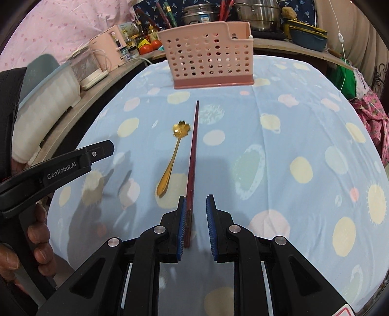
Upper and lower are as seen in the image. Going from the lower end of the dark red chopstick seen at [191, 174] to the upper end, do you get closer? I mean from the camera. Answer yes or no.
no
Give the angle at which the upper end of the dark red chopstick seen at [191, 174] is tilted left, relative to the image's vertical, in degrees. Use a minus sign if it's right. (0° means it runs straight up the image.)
-4
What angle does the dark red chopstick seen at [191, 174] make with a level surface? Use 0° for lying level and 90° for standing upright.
1°
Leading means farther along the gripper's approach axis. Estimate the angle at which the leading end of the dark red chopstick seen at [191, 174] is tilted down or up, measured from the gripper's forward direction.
40° up
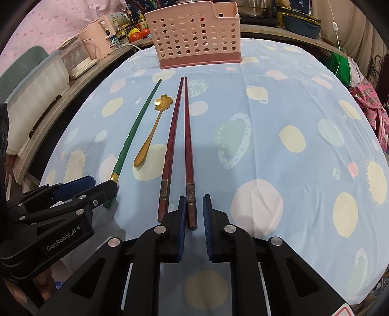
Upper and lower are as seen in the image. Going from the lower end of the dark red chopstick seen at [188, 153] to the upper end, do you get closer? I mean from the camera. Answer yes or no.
no
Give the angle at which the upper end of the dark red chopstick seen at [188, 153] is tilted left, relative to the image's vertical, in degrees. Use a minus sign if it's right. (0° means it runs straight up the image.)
3
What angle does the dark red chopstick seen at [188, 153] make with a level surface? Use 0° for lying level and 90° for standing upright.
1°
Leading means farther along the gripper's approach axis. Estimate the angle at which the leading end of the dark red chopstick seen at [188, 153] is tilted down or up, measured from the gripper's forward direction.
43° up
